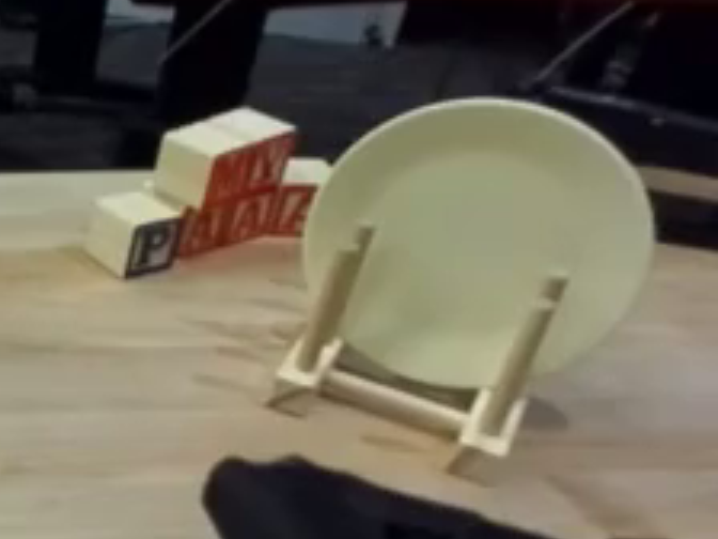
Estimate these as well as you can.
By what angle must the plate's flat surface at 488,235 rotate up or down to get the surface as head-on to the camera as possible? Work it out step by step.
Normal (right, down, forward): x=-0.18, y=0.31, z=-0.93
Result: Turn it up by 17°.

